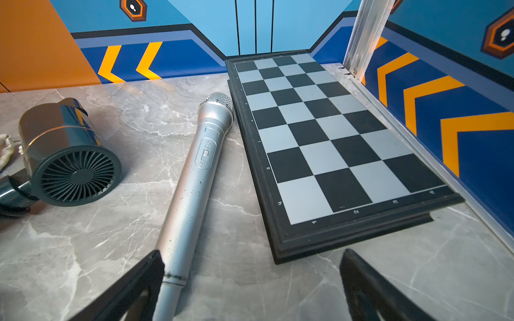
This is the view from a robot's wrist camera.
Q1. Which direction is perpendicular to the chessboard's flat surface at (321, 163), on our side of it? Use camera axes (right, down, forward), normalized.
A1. x=-0.01, y=-0.65, z=-0.76

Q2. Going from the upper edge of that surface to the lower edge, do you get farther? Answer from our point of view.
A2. No.

